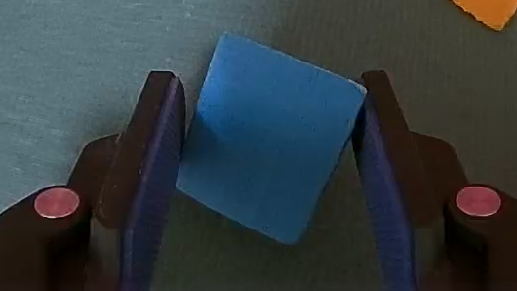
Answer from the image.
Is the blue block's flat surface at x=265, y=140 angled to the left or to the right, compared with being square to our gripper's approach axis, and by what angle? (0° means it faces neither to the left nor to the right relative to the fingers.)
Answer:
Left by 20 degrees.
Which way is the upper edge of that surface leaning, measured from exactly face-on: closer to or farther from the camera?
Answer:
Closer.
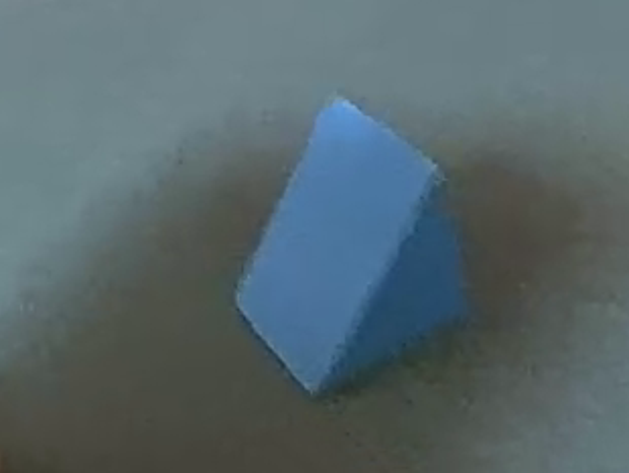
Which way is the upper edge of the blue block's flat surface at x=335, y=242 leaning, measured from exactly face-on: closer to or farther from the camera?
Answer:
Farther.
